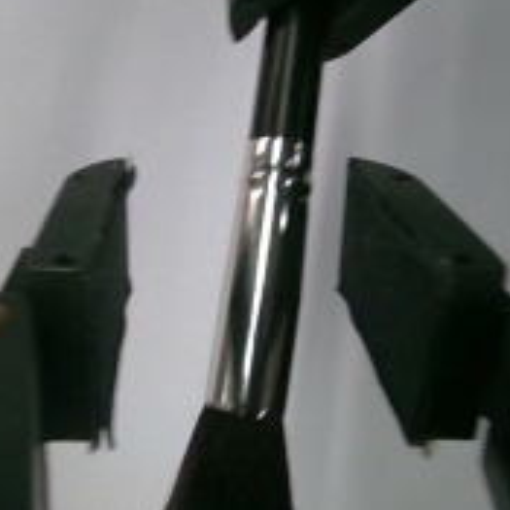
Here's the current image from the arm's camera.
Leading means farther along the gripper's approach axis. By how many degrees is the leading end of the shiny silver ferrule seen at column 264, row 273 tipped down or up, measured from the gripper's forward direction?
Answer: 64 degrees up.
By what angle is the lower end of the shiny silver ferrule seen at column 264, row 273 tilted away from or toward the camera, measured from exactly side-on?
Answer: 1 degree toward.
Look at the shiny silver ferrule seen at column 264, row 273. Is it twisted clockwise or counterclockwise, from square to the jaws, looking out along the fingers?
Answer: Clockwise.
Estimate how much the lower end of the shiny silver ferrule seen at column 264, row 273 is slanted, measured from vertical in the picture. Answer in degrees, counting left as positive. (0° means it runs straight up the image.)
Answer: 8
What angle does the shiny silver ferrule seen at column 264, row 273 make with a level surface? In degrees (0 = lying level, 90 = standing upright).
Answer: 3 degrees.
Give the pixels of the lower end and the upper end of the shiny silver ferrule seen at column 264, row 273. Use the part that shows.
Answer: column 243, row 414 and column 284, row 138
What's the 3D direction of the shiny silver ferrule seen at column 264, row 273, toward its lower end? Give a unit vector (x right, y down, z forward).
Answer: (-0.15, 0.99, -0.04)
